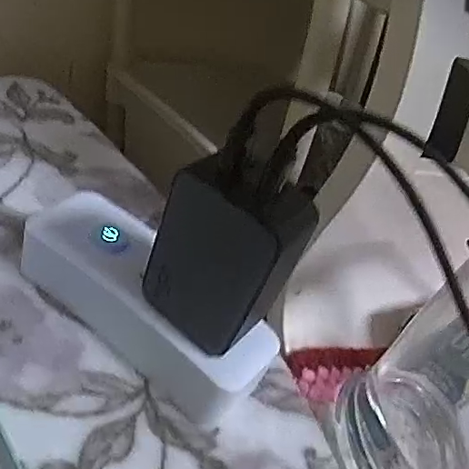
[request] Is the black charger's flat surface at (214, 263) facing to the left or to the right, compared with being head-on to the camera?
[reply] Left.
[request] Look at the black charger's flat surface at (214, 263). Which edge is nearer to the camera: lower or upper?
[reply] Upper.
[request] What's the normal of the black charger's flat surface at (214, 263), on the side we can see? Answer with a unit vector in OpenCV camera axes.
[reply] x=-0.46, y=0.38, z=-0.80
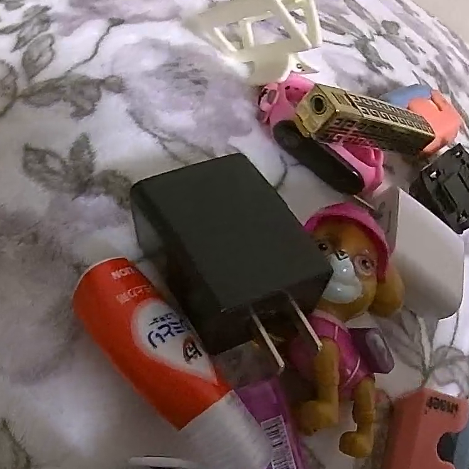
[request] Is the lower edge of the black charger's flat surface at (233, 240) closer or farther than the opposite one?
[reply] Closer.
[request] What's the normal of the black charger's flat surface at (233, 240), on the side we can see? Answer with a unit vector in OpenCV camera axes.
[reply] x=0.14, y=-0.61, z=-0.78
